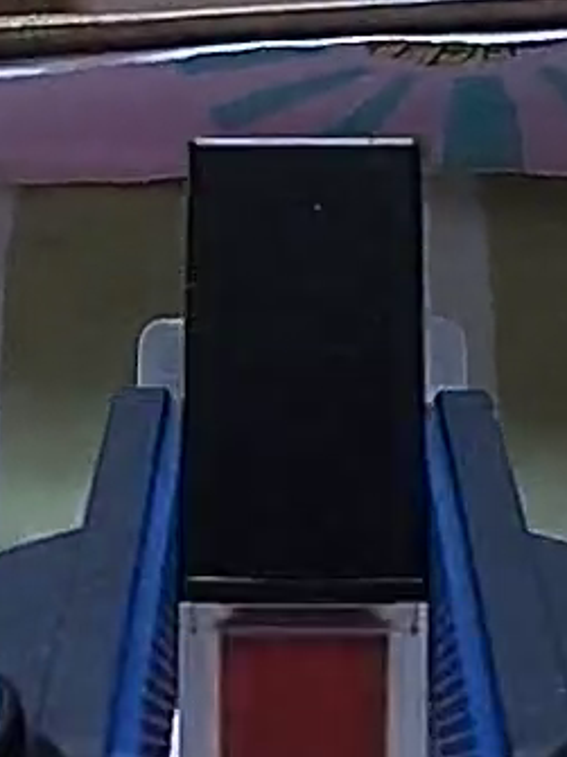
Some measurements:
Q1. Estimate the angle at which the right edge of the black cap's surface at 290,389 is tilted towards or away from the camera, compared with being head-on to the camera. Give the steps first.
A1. Normal (right, down, forward): (-0.04, -0.11, -0.99)
Result: towards by 2°

